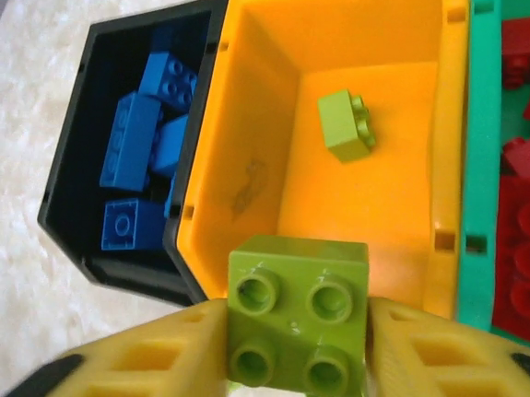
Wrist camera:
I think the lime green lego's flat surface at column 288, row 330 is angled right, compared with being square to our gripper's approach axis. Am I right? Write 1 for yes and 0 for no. 0
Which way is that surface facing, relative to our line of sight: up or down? Down
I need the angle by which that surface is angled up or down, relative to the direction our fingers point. Up by 23°
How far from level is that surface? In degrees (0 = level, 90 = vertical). 24°
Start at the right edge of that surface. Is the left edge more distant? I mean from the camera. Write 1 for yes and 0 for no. 1
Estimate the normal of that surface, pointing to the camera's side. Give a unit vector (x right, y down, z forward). [-0.24, 0.11, -0.96]
